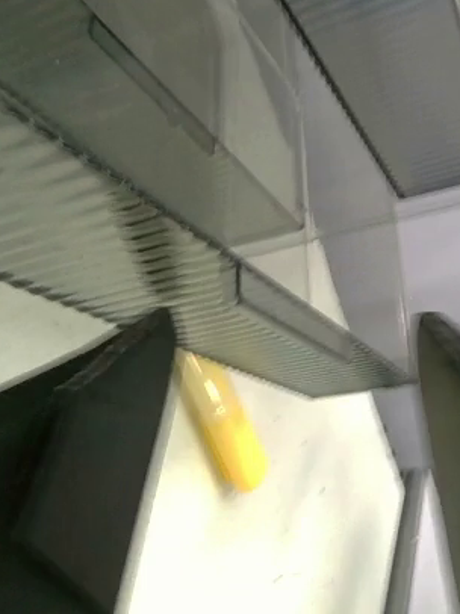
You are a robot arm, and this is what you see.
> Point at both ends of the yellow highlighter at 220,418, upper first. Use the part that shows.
187,350 and 254,488
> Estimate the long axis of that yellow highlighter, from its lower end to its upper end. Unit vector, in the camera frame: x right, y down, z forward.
[-0.42, -0.89, -0.18]
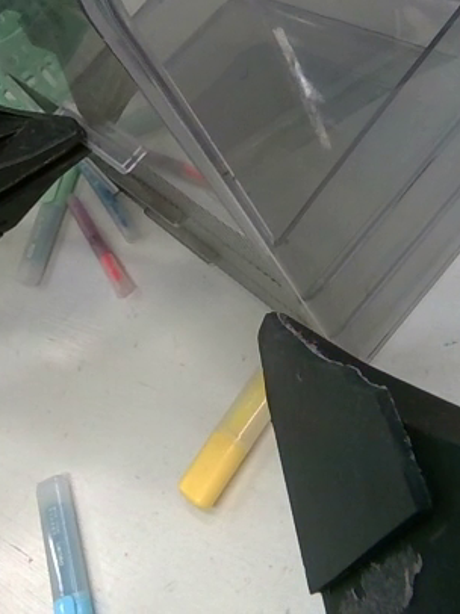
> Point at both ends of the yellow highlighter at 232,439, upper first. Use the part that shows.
269,376 and 192,503
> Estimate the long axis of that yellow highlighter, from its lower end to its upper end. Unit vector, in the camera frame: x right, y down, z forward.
[0.52, -0.82, 0.23]
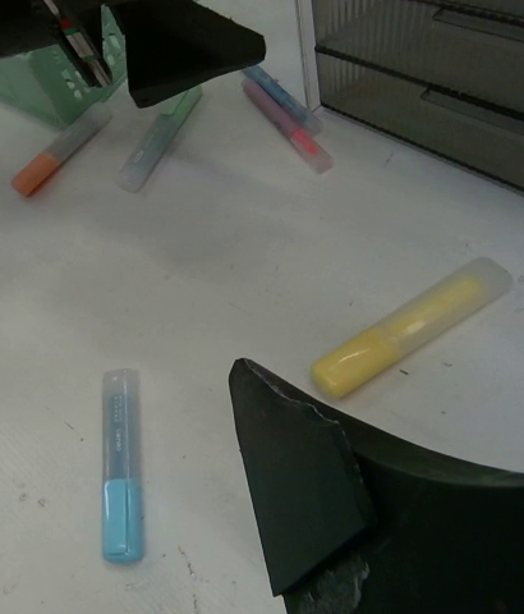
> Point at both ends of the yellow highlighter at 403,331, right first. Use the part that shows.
504,267 and 317,386
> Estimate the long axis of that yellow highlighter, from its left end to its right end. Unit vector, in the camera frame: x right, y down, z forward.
[0.81, -0.54, 0.23]
